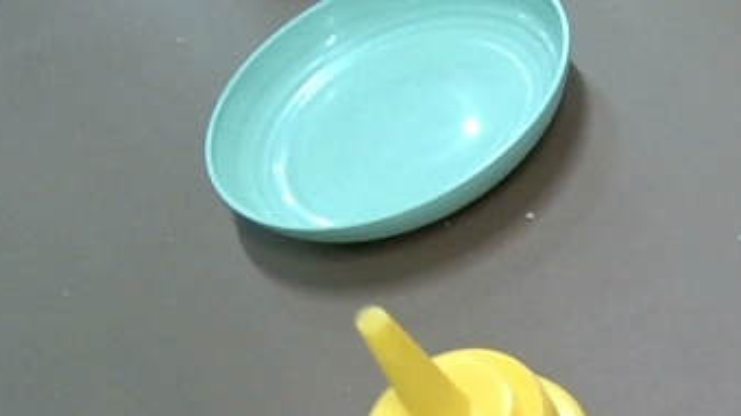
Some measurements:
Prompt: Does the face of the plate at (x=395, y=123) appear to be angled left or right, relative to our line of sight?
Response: Left.

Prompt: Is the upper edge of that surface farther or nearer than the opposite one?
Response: Farther.

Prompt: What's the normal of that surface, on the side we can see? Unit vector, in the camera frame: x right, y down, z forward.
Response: (-0.44, -0.68, -0.58)

